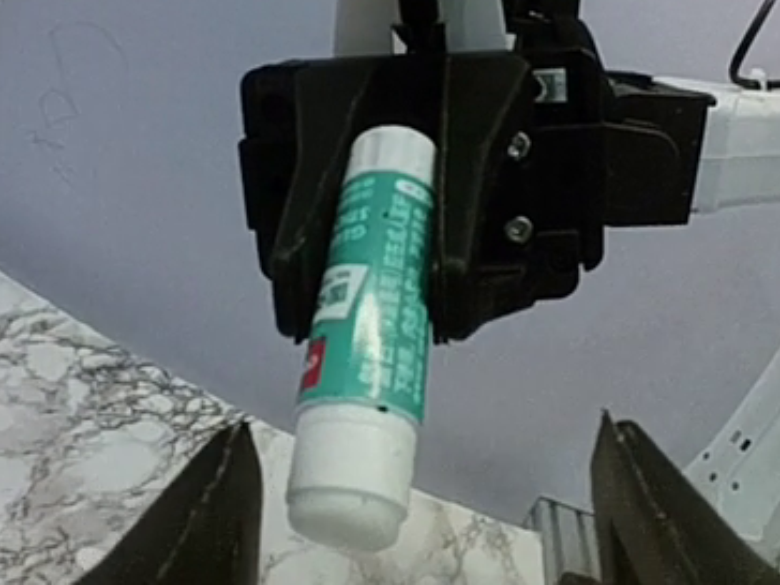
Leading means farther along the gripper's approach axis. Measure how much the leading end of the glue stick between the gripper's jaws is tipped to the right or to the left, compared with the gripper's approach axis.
Right by 4 degrees
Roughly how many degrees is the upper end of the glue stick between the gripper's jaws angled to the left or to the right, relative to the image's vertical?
Right by 8 degrees
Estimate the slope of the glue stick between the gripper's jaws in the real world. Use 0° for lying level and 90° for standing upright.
31 degrees
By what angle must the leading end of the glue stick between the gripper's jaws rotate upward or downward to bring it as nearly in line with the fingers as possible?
Turn it down by 12 degrees
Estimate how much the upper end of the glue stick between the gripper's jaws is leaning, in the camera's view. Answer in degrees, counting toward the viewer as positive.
-36
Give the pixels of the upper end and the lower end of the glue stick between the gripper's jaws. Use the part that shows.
[397, 126] and [339, 548]
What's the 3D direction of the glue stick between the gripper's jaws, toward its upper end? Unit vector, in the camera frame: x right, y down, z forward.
[0.10, -0.80, 0.59]
